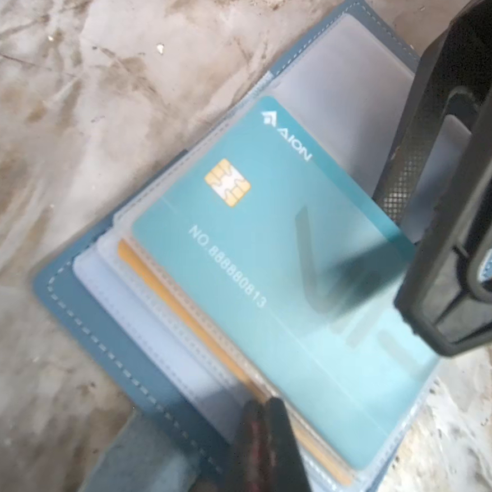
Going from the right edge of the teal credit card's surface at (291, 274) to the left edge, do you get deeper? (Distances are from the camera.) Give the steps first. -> Normal (right, down, forward): (0.14, -0.13, -0.98)
Result: Nope
